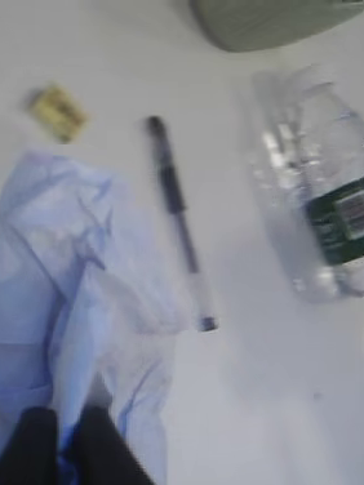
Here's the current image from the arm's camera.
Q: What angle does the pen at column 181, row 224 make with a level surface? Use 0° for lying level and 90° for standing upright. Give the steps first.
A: Ends: upper column 151, row 116; lower column 211, row 330
Axis, lower to upper (right, down, forward): (-0.27, -0.96, 0.08)
Up: (0.64, -0.29, -0.71)
Result: 3 degrees
